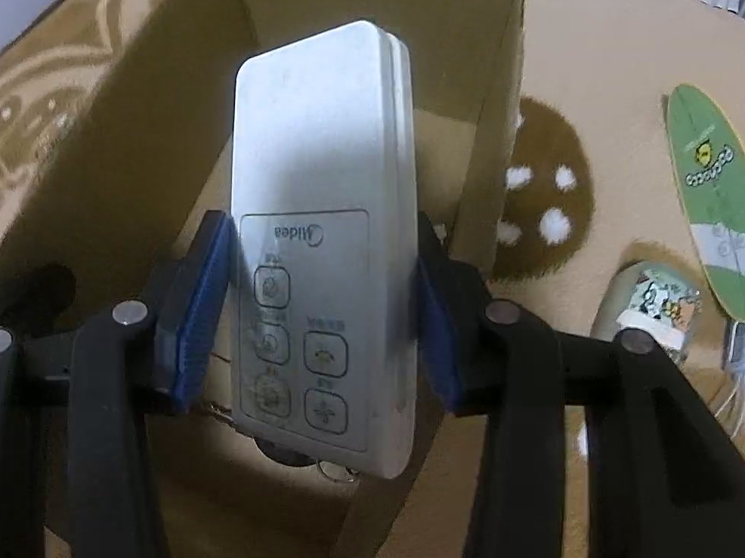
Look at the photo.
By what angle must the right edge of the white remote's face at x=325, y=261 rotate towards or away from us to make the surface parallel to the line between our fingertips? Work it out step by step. Normal (right, down, forward): [-0.48, 0.08, -0.87]
Line between the fingertips: [0.99, -0.02, 0.13]
Result: Turn it 36 degrees away from us
